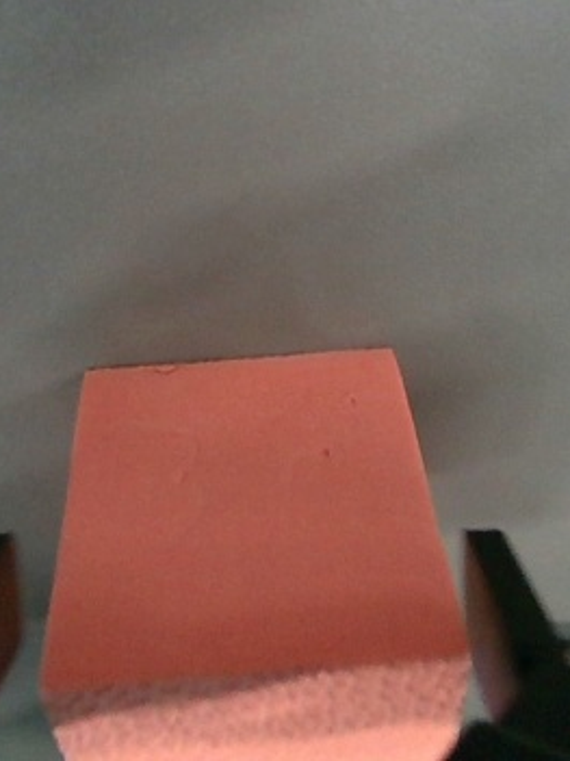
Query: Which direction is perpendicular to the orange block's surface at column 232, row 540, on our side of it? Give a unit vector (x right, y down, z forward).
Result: [-0.01, -0.74, -0.67]
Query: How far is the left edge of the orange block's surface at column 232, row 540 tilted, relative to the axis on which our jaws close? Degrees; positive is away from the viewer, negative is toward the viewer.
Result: -1
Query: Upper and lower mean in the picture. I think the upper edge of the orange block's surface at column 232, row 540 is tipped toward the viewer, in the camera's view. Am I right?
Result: No.
